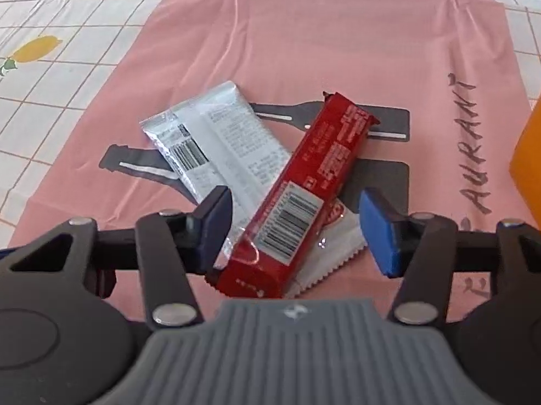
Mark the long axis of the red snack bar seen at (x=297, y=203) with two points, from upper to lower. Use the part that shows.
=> (x=352, y=101) and (x=241, y=303)
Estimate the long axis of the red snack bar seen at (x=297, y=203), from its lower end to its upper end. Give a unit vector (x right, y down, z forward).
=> (0.46, -0.79, 0.40)
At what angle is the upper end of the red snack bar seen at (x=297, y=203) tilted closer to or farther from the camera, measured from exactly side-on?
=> farther from the camera by 28 degrees
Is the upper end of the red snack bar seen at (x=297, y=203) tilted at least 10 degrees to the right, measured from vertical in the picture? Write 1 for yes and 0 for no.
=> 1
